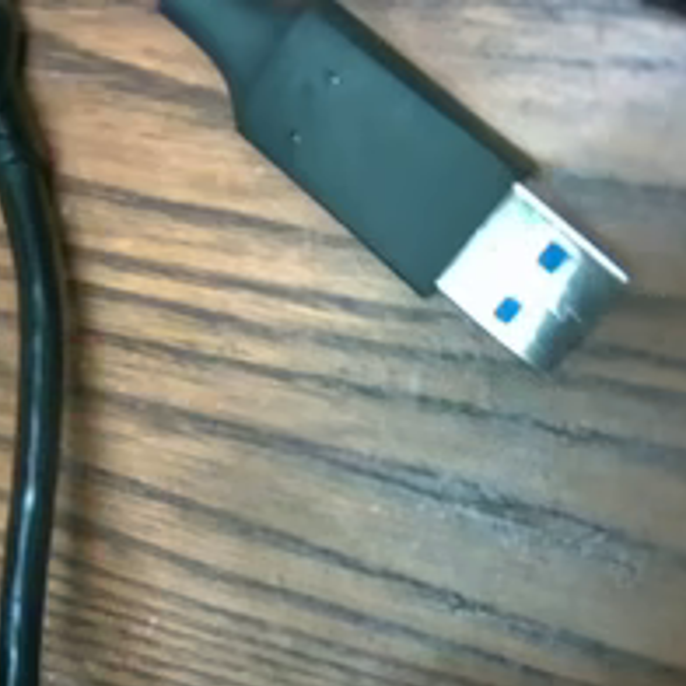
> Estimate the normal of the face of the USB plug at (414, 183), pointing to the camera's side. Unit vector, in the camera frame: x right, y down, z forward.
x=-0.33, y=0.03, z=-0.94
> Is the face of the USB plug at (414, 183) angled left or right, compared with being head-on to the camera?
left
